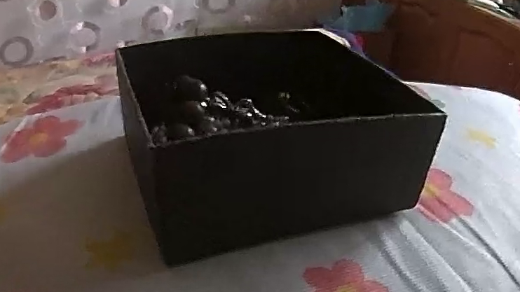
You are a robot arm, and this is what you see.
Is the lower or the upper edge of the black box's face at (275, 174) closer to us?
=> the upper edge
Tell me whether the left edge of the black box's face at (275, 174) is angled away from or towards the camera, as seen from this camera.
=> towards the camera
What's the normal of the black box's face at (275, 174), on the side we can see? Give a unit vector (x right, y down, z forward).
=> (0.36, 0.49, -0.79)
